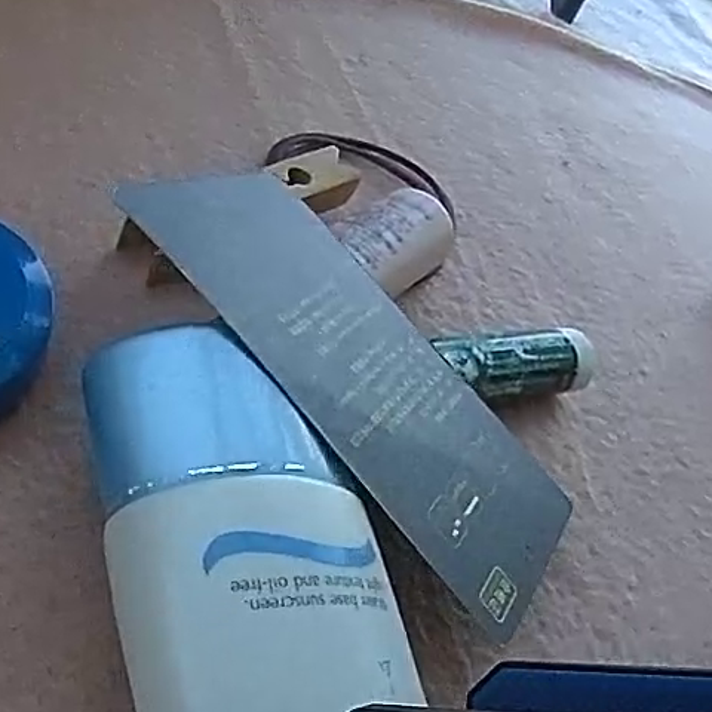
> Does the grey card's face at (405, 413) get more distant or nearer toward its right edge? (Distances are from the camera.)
more distant
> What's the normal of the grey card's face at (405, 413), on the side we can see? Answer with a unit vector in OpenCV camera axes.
x=0.58, y=-0.53, z=-0.62
